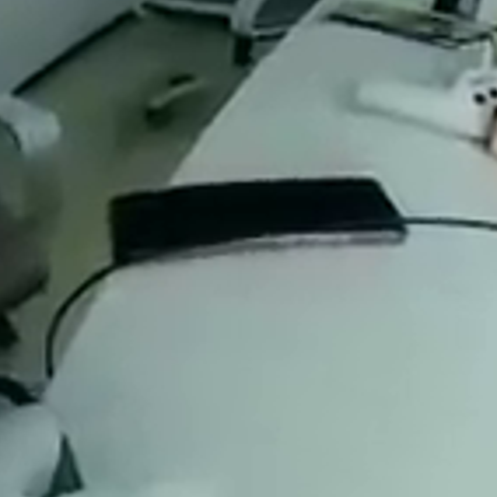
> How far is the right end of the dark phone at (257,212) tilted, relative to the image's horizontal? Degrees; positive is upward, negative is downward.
5
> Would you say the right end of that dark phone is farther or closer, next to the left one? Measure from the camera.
farther
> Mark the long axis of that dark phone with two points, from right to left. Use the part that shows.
(404,207) and (111,231)
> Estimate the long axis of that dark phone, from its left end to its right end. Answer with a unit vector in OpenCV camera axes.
(0.98, -0.08, 0.20)
